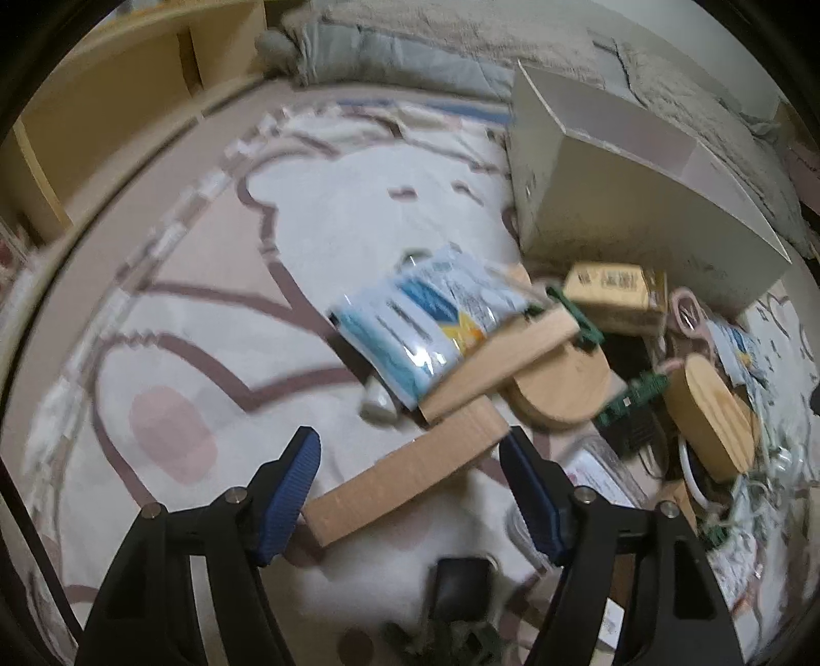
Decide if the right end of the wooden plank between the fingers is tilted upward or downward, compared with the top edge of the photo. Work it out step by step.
Ends: right column 499, row 411; left column 310, row 530
Result: Upward
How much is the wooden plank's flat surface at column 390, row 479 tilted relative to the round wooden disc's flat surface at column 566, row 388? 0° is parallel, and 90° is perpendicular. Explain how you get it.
Normal (right, down, forward): (-0.10, -0.55, -0.83)
Other normal: (0.00, -0.53, -0.85)
Result: 6 degrees
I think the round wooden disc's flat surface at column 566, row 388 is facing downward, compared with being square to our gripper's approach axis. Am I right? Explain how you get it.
Normal (right, down, forward): (0.00, -0.53, -0.85)
Fingers: (-0.02, -0.21, 0.98)
Result: No
